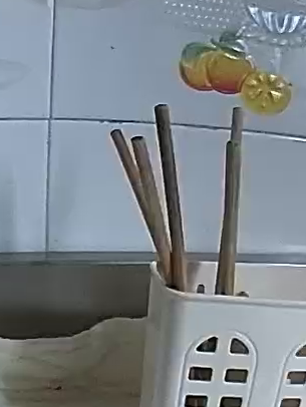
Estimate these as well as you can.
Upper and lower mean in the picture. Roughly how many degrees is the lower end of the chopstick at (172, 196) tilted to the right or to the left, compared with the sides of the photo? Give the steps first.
Ends: lower (182, 290); upper (160, 103)
Result: Right by 7 deg
